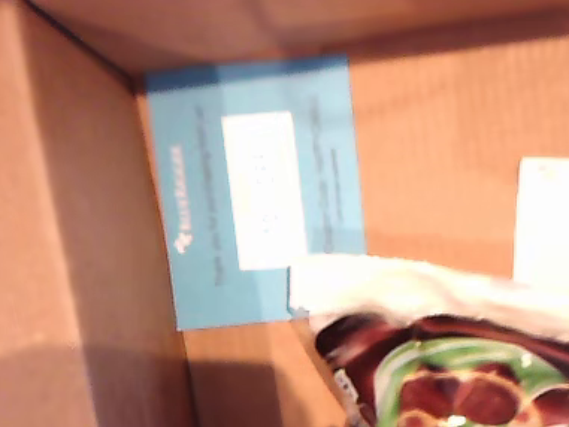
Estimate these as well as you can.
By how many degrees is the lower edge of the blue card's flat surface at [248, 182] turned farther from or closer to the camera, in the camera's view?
Closer by 5°
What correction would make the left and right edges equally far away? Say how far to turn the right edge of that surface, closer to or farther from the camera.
Turn it farther from the camera by 10°
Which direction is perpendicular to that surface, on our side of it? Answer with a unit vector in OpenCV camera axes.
[-0.13, -0.04, -0.99]
